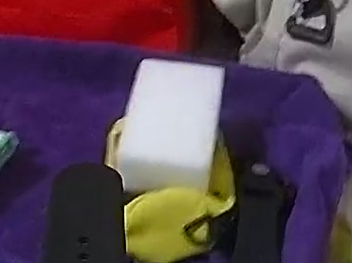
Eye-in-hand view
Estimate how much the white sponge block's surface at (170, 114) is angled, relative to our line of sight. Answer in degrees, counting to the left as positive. -1
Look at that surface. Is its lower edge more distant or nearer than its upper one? nearer
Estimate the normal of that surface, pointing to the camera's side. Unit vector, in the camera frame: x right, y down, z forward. x=0.02, y=-0.67, z=-0.74
